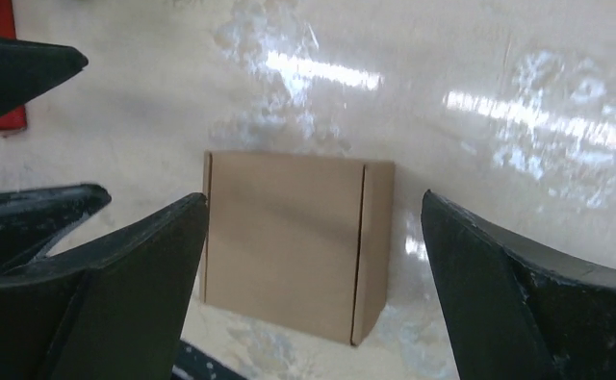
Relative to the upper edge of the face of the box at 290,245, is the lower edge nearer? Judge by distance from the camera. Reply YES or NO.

NO

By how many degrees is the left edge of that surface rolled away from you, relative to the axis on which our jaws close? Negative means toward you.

23

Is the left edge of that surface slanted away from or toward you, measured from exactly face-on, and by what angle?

28° away.

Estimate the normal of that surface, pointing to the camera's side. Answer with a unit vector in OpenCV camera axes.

[-0.41, 0.08, -0.91]

